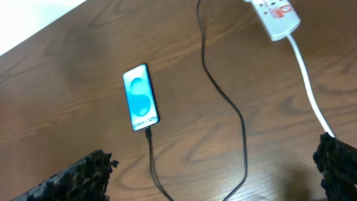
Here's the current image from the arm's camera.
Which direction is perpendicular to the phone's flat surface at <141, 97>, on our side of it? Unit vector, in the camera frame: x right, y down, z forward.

x=-0.43, y=-0.11, z=-0.90

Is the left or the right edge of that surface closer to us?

right

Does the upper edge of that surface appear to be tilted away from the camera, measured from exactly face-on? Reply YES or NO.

YES

